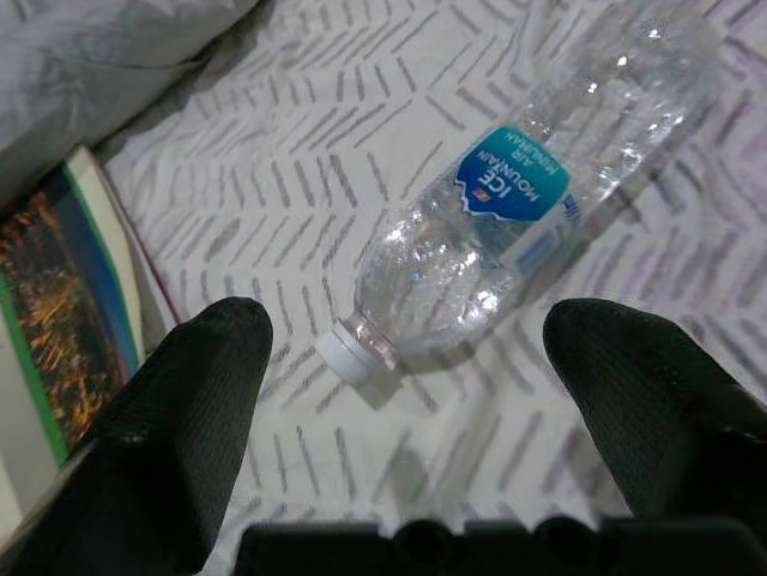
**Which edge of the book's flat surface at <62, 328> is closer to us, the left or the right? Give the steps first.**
Normal (right, down, forward): x=-0.33, y=-0.22, z=-0.92
Result: the right edge

